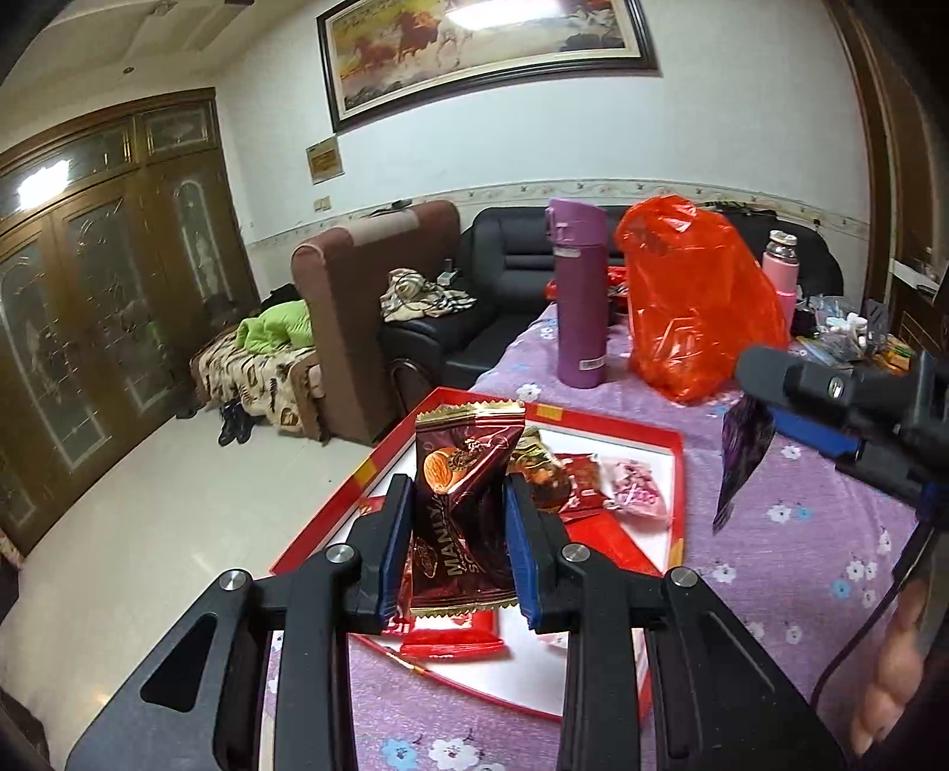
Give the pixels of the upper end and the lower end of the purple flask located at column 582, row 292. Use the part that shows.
column 575, row 198 and column 582, row 388
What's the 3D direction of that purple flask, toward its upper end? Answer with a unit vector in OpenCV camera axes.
(-0.13, -0.85, -0.50)
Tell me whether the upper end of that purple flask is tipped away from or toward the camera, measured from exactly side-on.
Toward.
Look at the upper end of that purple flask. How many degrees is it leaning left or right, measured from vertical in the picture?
2 degrees left.
